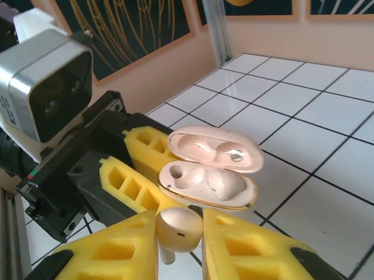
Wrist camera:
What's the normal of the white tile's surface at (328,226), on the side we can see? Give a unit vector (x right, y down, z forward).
[-0.27, -0.75, -0.61]
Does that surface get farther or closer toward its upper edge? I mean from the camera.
farther
